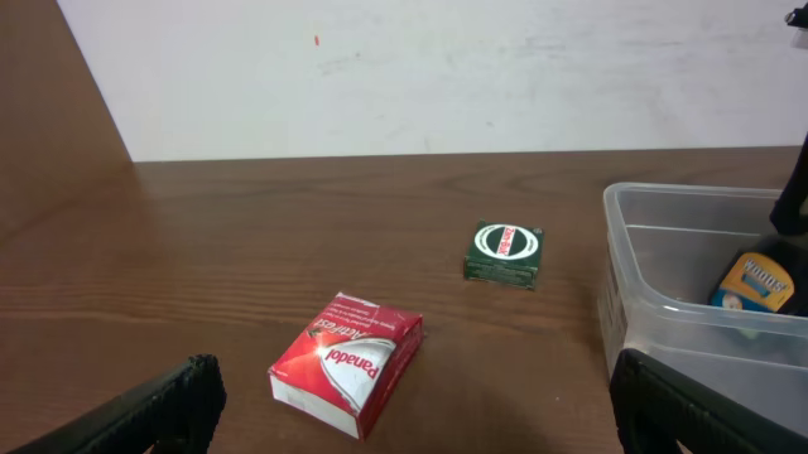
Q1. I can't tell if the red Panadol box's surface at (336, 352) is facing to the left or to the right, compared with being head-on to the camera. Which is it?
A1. left

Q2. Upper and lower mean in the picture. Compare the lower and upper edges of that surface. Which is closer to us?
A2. lower

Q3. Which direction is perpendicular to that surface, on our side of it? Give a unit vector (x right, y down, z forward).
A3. x=-0.17, y=-0.81, z=-0.56

